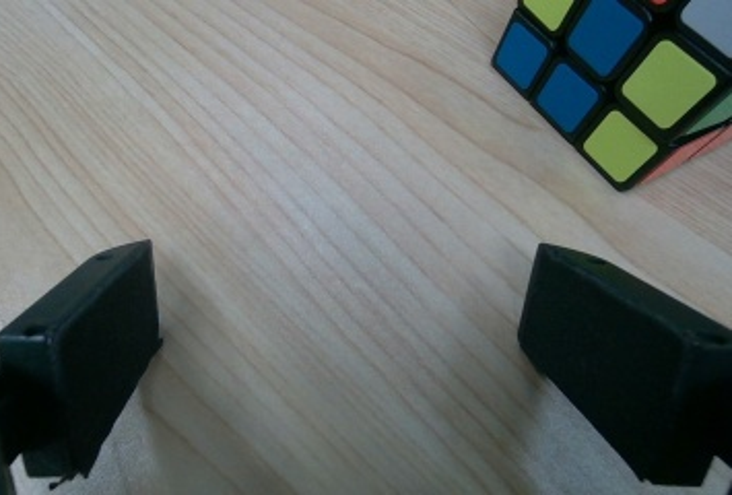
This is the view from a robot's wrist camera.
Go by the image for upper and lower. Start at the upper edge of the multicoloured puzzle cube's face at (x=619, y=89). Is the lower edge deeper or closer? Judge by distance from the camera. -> deeper
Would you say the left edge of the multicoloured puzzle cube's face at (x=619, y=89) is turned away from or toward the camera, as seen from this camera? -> away
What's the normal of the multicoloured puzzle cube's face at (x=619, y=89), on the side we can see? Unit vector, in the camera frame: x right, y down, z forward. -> x=-0.85, y=0.40, z=-0.33
